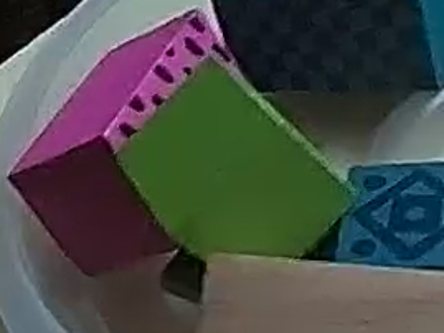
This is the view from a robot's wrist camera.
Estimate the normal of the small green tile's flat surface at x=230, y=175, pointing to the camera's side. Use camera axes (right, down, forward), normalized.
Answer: (-0.09, 0.05, -0.99)
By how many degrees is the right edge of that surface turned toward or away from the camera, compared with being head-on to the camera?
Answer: toward by 5 degrees
